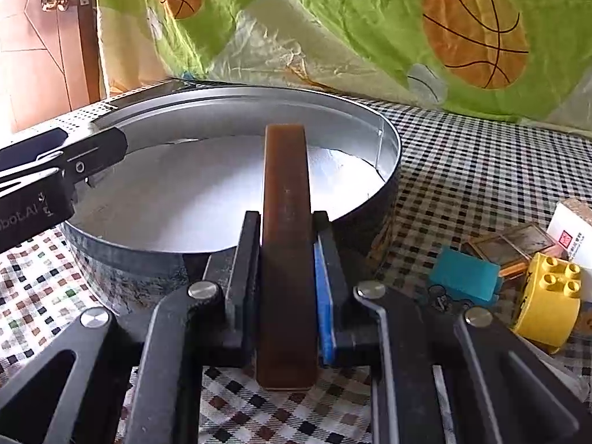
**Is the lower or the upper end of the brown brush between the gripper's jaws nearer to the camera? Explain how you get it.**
Ends: lower column 287, row 390; upper column 286, row 124
Axis, upper to lower (right, down, forward): (0.02, 0.84, -0.54)
Result: lower

